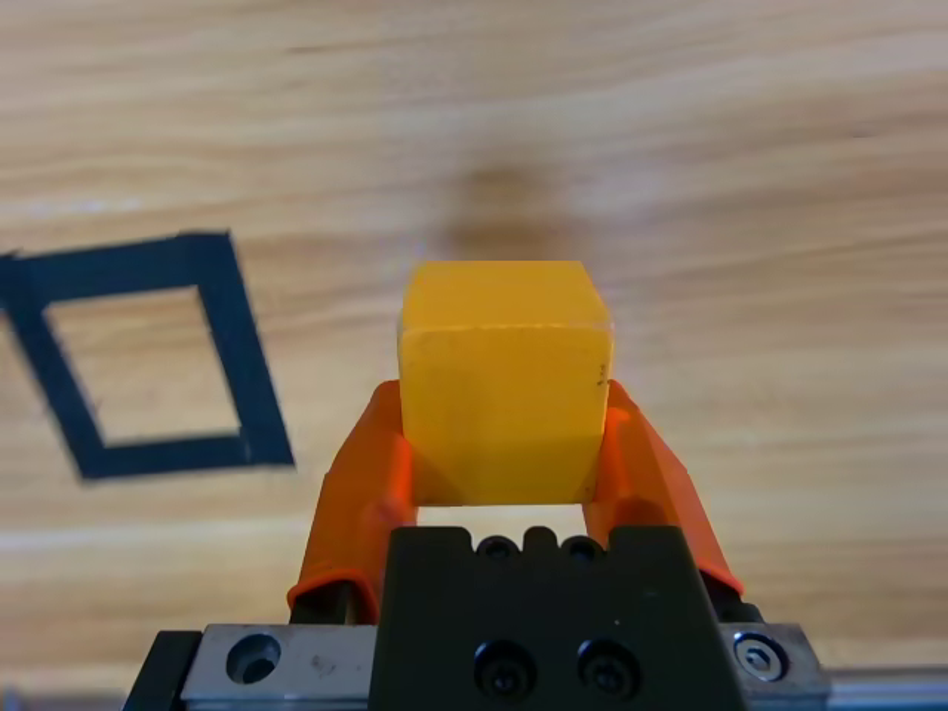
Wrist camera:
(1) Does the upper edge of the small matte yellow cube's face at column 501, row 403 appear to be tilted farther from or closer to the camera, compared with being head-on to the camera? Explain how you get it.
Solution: Normal (right, down, forward): x=-0.01, y=0.43, z=-0.90
Result: Closer to the camera.
